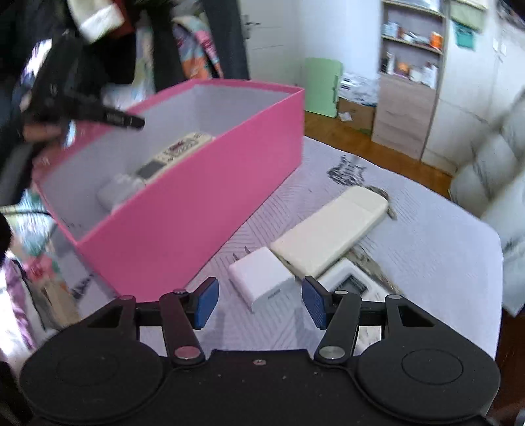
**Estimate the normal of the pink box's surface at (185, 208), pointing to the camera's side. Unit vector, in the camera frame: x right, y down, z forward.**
(0.82, 0.38, -0.43)

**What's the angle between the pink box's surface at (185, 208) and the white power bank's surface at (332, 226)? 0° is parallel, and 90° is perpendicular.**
88 deg

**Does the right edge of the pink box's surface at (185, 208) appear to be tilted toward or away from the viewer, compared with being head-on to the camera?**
away

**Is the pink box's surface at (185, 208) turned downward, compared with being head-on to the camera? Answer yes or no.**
yes

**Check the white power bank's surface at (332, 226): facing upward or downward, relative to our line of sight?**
up

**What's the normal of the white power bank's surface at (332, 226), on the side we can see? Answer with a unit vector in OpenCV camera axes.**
(-0.05, -0.74, -0.67)

